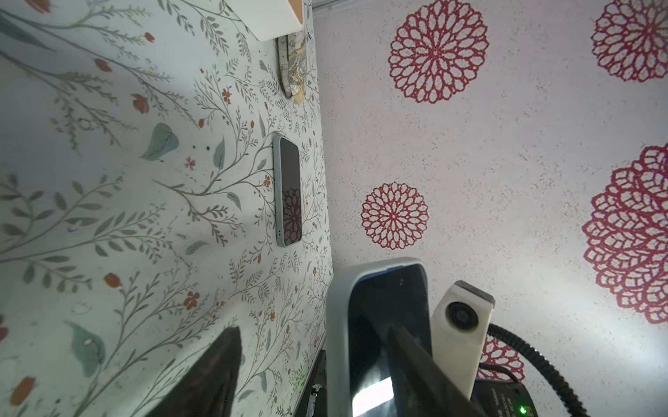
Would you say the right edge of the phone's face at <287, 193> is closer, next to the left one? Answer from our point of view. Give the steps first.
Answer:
Normal (right, down, forward): [0.97, -0.05, -0.26]
Result: No.
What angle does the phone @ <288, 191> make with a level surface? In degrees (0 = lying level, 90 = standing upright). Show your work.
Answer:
Ends: upper <287, 134>; lower <289, 246>
Axis, lower to upper (right, down, forward): [-0.03, -1.00, 0.05]
Up: [0.97, -0.06, -0.25]
Result: 1°.
